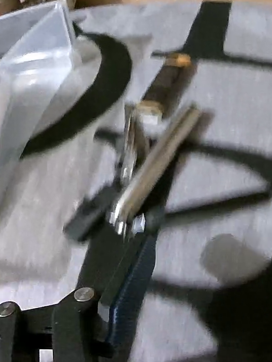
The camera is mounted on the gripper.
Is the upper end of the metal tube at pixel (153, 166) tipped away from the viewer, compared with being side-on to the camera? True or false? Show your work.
Ends: upper (196, 105); lower (113, 229)
Axis, lower to upper (right, down, forward): x=0.52, y=-0.76, z=0.39
Result: true
